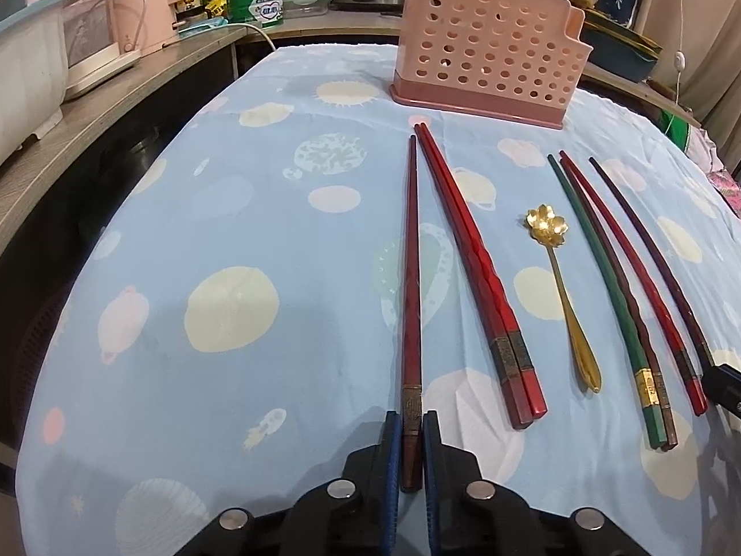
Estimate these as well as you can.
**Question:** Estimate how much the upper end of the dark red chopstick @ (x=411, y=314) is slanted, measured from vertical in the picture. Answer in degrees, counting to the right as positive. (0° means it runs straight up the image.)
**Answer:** 0

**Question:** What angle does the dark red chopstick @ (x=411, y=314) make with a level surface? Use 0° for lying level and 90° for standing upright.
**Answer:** 0 degrees

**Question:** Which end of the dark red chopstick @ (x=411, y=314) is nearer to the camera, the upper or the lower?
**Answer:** The lower end

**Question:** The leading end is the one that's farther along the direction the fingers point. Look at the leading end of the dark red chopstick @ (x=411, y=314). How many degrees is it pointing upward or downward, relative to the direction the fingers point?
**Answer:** Upward by 43 degrees

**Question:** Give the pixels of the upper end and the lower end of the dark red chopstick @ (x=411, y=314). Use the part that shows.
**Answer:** (x=412, y=135) and (x=410, y=492)

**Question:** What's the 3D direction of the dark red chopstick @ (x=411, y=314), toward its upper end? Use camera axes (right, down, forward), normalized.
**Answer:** (0.07, -0.76, 0.64)

